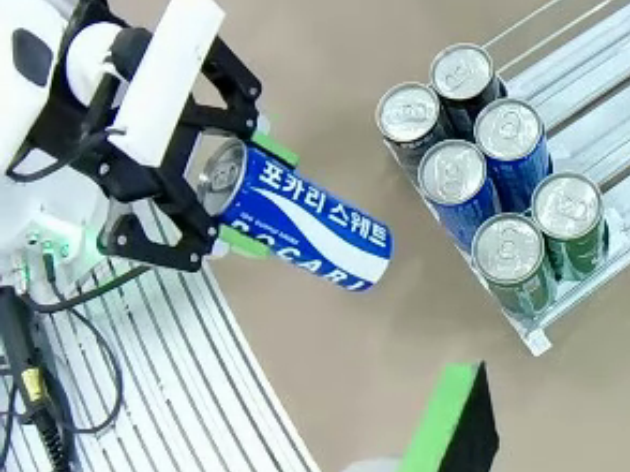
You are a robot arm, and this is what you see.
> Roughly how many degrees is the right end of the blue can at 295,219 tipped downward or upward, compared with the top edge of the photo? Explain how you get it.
Ends: right 384,270; left 207,165
Result: 31 degrees downward.
